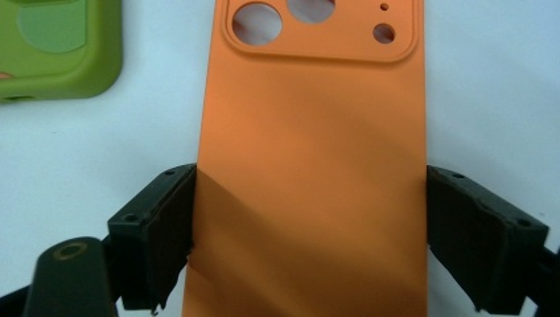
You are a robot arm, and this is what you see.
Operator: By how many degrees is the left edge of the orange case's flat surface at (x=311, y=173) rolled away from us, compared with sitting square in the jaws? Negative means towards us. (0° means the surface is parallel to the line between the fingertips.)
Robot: 2
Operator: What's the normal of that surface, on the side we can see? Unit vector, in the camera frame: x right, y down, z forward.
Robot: [-0.02, -0.13, -0.99]
